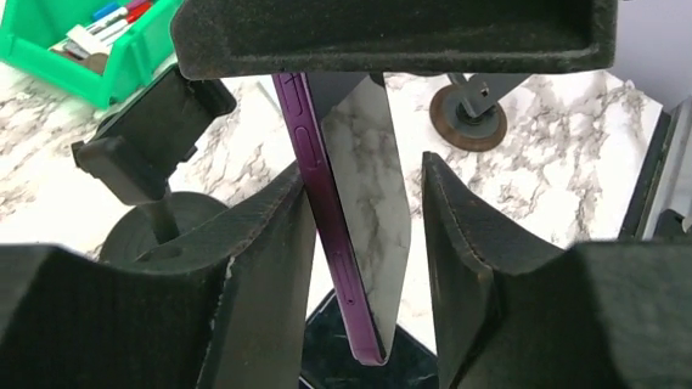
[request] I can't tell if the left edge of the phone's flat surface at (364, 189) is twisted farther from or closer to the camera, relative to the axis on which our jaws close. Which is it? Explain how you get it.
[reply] Normal (right, down, forward): (0.94, -0.05, -0.33)
Line between the fingertips: (1.00, 0.01, -0.10)
Result: closer
